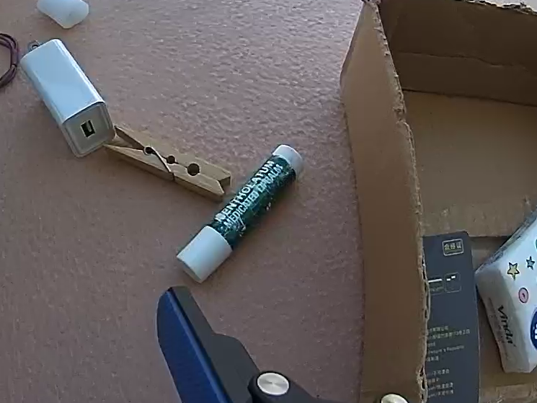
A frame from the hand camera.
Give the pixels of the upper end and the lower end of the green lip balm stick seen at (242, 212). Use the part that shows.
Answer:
(295, 150) and (185, 272)
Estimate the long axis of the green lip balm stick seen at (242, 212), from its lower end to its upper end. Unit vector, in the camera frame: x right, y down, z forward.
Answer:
x=0.63, y=-0.69, z=0.37
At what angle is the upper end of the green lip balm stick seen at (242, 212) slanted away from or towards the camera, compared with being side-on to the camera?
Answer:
Away by 19 deg
